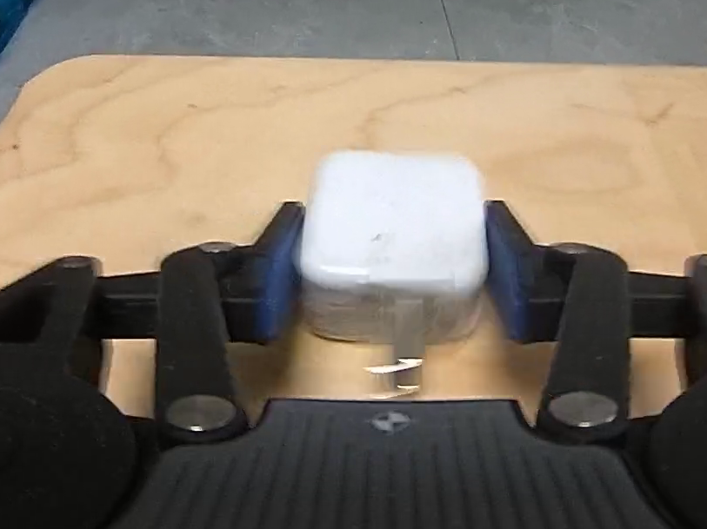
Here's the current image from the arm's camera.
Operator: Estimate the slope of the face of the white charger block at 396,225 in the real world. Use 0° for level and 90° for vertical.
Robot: 3°
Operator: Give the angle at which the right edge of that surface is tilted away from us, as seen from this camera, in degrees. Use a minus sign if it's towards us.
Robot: 0
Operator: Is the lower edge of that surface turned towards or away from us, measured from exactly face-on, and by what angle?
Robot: towards by 37°
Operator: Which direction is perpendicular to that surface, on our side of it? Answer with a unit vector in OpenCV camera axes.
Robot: x=-0.04, y=-0.55, z=-0.83
